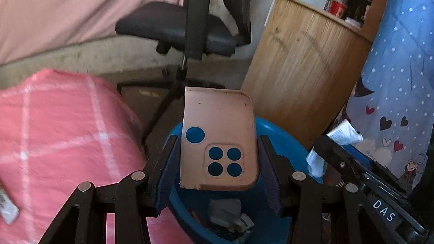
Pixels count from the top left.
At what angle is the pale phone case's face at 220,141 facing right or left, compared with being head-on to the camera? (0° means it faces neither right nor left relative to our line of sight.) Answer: Right by 4°
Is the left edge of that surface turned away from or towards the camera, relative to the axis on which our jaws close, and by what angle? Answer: Towards the camera by 2°
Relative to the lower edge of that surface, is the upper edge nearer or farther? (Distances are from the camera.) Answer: Farther
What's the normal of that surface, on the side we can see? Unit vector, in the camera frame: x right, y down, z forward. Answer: [0.05, -0.42, -0.90]
